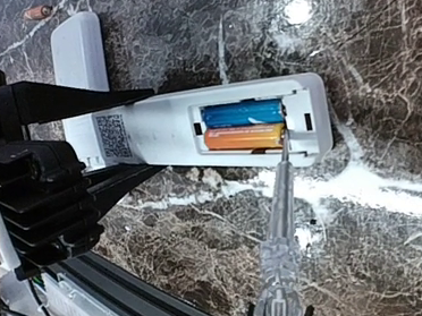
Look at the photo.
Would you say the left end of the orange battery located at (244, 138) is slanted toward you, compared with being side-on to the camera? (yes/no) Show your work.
Ends: left (204, 140); right (284, 136)
Axis, right to left (right, down, forward): (-0.76, 0.01, 0.65)
Result: No
